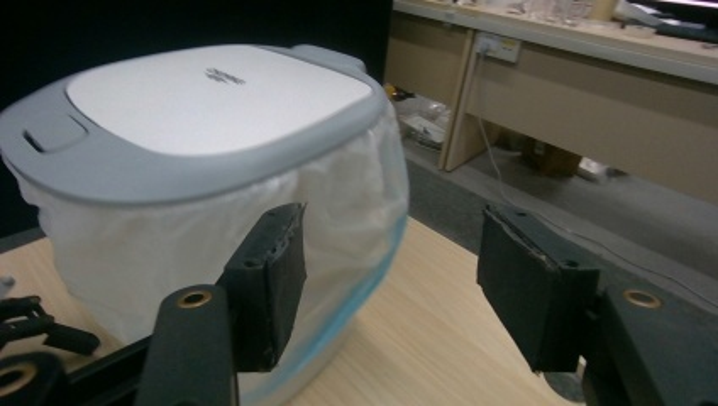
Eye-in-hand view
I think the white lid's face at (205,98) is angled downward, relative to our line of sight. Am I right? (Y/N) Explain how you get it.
Normal (right, down, forward): x=0.04, y=-0.78, z=-0.63
Result: N
